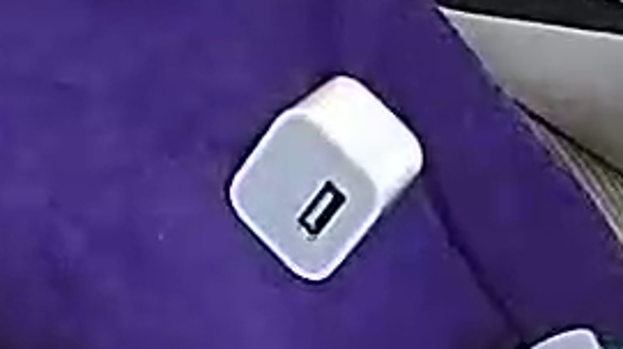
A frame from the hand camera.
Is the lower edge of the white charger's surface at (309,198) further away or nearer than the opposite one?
Further away
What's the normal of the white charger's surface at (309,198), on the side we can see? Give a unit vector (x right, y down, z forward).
(-0.31, 0.27, -0.91)
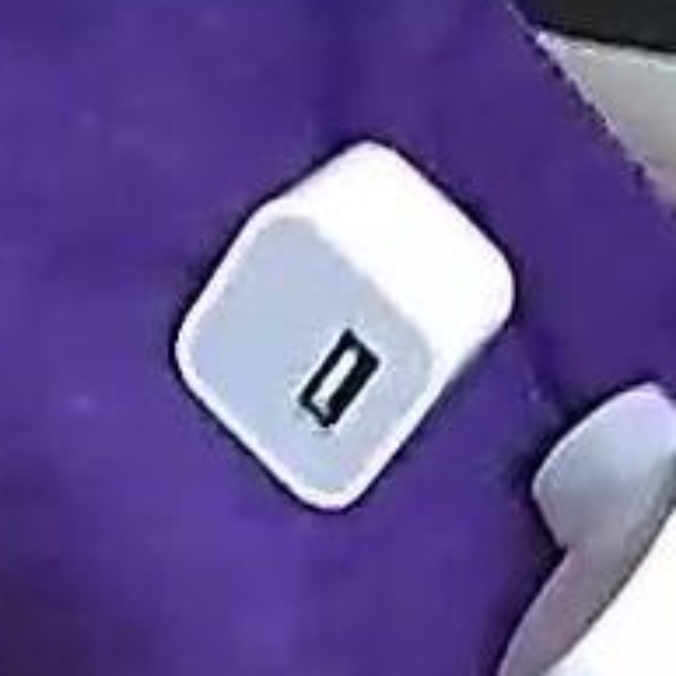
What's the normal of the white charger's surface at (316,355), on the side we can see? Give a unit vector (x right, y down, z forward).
(-0.30, 0.29, -0.91)
